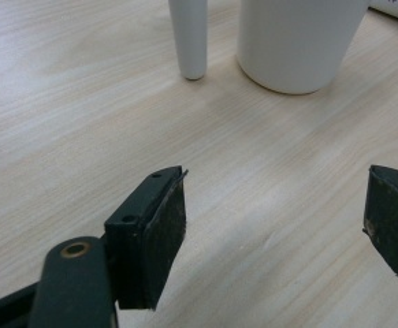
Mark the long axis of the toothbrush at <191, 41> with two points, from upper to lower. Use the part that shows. <188, 0> and <193, 79>
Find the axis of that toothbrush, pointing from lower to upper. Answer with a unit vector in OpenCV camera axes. (-0.03, -0.51, -0.86)
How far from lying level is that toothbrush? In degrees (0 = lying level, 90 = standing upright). 87°
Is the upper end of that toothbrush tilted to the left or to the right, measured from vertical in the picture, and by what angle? Left by 4°
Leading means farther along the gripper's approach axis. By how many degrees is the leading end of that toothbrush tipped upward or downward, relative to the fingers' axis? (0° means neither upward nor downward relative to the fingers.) Down by 49°
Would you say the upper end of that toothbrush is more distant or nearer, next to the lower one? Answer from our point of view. Nearer
